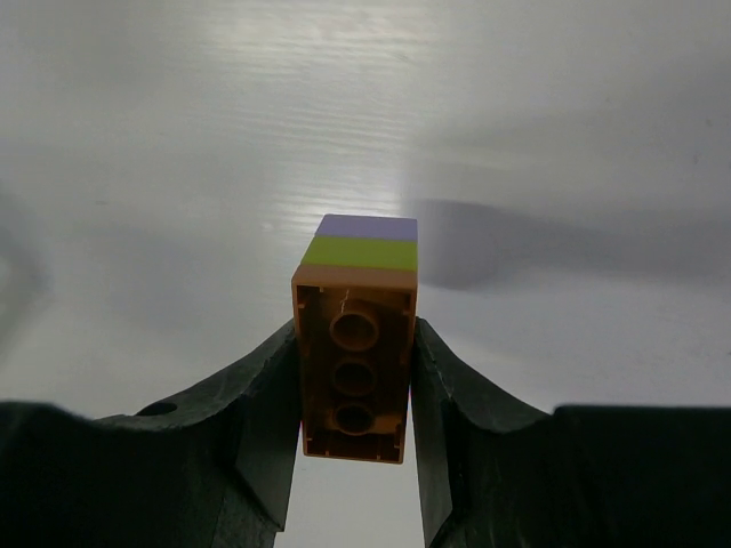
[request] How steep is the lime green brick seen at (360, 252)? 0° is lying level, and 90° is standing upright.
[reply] 8°.
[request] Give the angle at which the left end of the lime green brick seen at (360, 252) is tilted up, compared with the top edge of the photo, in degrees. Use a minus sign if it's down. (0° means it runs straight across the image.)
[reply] 3
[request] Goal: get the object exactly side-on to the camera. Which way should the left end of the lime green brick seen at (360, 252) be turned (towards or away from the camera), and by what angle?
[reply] Turn it 10° towards the camera.
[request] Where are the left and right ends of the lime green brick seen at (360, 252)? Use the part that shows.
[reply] (302, 249) and (417, 255)
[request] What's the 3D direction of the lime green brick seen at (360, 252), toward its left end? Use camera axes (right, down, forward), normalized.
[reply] (-0.99, -0.06, 0.15)
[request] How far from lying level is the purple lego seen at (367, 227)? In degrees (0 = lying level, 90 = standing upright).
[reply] 7°.
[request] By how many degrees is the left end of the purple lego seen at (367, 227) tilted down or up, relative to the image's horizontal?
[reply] 4° up.
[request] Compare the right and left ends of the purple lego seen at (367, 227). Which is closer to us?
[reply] Right.
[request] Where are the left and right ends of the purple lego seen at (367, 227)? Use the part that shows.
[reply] (316, 223) and (418, 231)
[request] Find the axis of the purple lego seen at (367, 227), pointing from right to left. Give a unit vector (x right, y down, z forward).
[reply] (-0.98, -0.09, 0.17)
